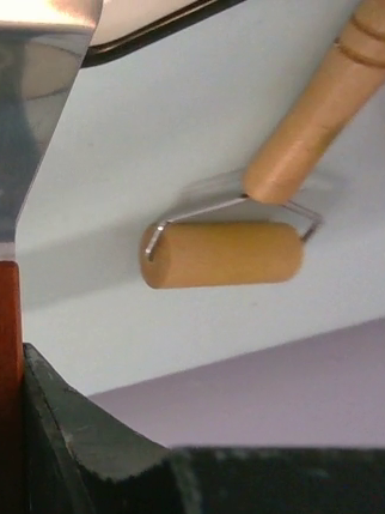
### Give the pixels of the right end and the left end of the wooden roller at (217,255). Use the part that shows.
(303,251) and (140,258)

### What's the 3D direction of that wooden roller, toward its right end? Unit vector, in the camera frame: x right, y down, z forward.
[0.85, -0.03, 0.53]

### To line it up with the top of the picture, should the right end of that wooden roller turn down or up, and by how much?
turn it 3 degrees down

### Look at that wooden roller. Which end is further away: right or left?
right

